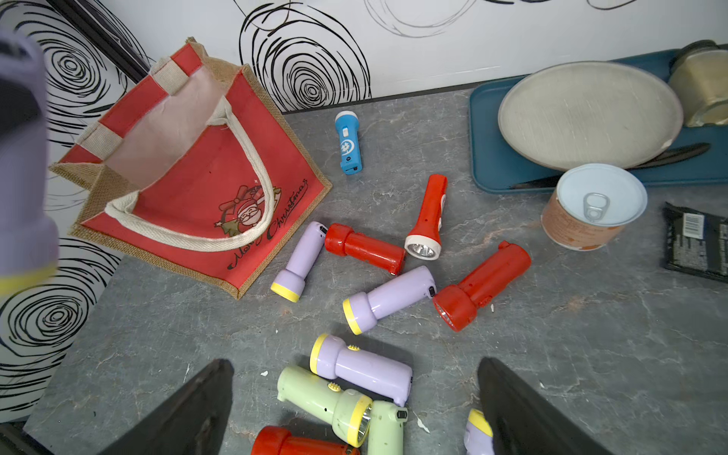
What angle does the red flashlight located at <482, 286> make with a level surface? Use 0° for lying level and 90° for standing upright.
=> 6 deg
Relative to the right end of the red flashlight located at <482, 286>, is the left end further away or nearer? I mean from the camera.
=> nearer
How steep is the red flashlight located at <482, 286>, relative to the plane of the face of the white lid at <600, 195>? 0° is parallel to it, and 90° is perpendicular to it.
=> 9 deg
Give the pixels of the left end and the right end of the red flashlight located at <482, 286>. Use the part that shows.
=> <443, 319> and <524, 249>
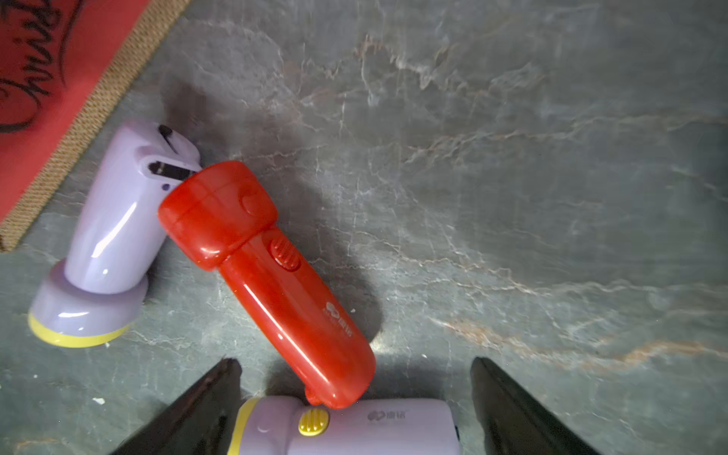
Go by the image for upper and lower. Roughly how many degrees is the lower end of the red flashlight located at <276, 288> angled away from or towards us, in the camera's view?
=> 9 deg away
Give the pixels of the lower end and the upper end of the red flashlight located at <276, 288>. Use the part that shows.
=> <360, 396> and <191, 176>
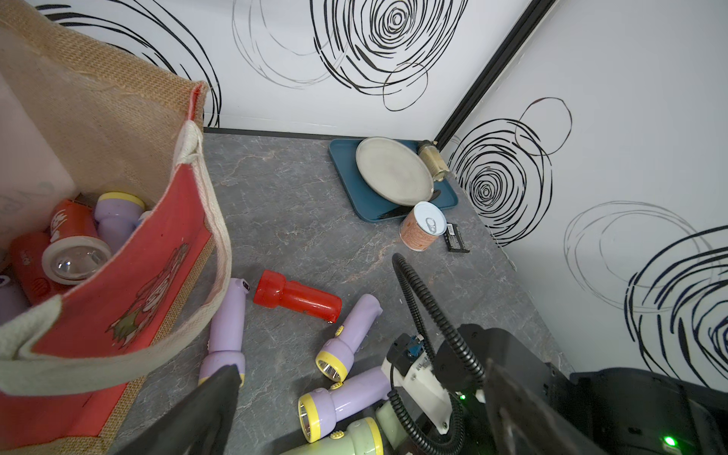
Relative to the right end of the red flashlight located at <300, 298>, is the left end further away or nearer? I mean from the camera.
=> nearer
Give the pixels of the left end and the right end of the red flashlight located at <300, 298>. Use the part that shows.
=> <257, 285> and <340, 311>
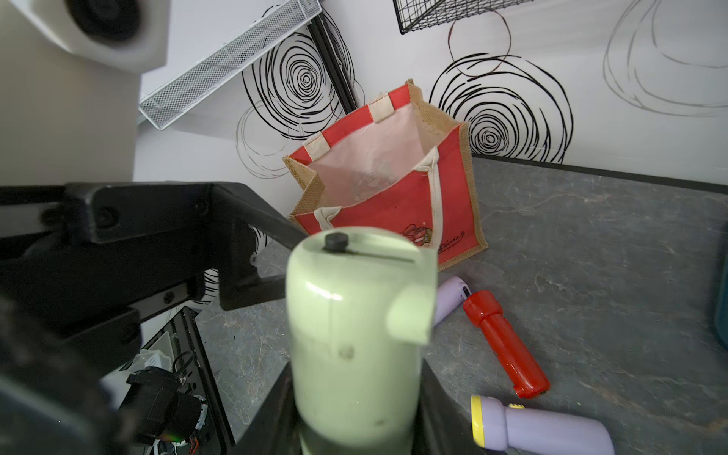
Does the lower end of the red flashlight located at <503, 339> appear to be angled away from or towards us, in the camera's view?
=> towards
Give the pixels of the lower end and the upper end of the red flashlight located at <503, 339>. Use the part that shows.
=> <538, 395> and <474, 293>
